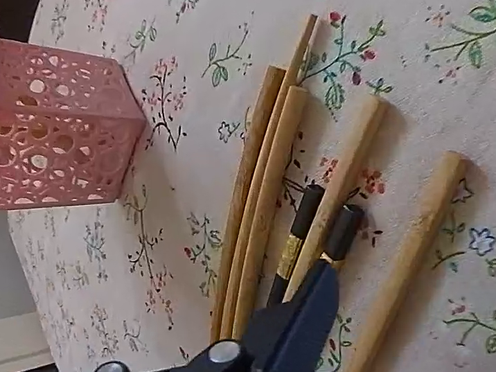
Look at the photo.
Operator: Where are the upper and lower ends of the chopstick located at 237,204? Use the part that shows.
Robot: 276,67 and 214,343
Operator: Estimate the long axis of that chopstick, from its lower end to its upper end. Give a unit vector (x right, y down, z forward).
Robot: [0.24, -0.92, -0.30]
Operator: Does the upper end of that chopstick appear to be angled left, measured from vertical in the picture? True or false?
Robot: False
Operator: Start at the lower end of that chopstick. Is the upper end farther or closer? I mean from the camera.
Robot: Closer
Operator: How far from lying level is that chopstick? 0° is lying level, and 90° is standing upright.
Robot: 0 degrees
